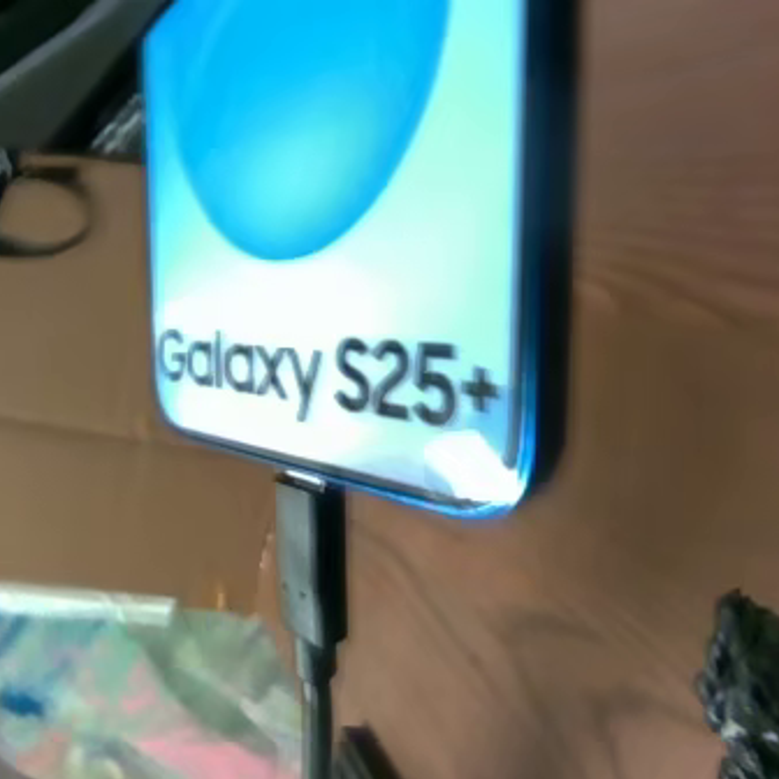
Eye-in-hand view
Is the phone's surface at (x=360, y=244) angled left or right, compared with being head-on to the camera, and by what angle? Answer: 47° left.
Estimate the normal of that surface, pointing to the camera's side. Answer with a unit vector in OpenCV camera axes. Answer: x=-0.70, y=0.08, z=-0.71
